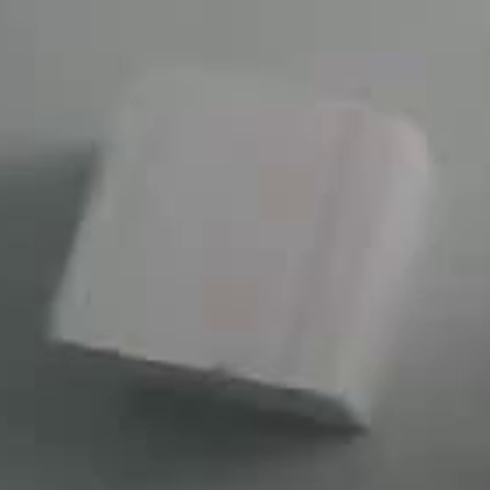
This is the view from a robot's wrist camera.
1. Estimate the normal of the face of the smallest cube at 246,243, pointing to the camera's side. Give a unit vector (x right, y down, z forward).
[-0.14, -0.23, -0.96]
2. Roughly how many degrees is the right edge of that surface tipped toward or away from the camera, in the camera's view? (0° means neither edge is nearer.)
8° toward the camera
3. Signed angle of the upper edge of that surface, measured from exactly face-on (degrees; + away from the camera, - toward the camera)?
13
